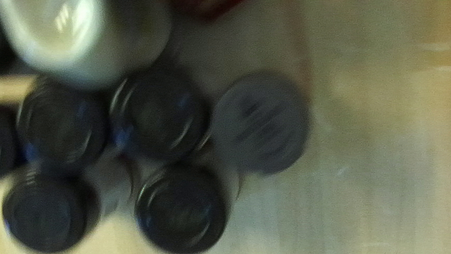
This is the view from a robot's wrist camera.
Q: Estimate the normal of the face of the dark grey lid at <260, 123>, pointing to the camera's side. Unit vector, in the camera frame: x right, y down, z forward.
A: (-0.11, 0.10, -0.99)
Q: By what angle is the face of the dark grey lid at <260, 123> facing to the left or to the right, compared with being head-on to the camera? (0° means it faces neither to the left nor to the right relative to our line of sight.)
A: 3 deg left
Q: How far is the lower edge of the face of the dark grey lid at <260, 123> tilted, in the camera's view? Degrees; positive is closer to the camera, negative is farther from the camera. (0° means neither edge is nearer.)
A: -6
